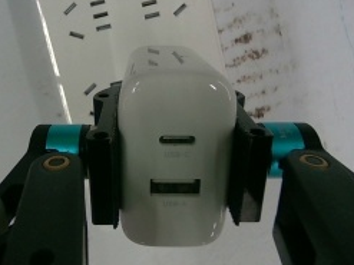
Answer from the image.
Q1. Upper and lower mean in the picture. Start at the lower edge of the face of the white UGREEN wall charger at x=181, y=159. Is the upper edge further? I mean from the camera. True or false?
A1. false

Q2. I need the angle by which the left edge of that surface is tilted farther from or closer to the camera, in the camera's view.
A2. 8 deg closer to the camera

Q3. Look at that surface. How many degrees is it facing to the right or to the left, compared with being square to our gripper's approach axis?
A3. 1 deg to the left

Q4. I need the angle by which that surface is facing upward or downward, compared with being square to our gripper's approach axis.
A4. 4 deg upward

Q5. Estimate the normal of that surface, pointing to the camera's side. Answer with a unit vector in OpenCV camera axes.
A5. [0.12, 0.36, -0.92]

